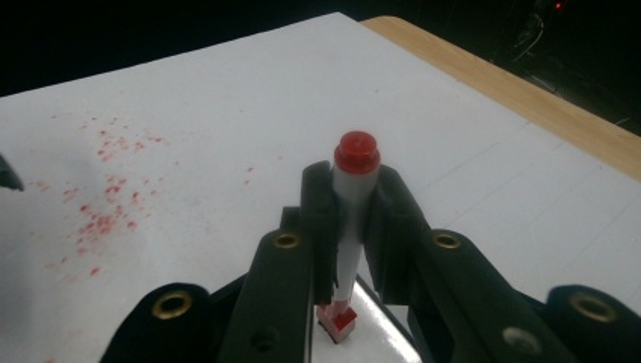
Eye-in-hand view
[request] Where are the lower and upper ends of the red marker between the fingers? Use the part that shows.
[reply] (335, 342) and (362, 132)
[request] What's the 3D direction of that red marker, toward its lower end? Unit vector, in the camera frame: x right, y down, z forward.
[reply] [-0.04, 0.79, 0.61]
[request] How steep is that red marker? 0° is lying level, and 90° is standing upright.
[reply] 79°.
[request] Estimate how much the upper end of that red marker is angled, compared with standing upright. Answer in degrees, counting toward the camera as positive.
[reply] -11
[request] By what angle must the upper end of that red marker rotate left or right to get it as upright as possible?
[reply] Turn it 3° right.
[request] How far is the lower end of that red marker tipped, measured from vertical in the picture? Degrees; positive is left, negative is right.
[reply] 7
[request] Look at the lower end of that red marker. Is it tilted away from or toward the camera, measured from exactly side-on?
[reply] Away.
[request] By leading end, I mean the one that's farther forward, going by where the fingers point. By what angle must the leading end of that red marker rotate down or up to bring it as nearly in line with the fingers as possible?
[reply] Turn it 70° up.
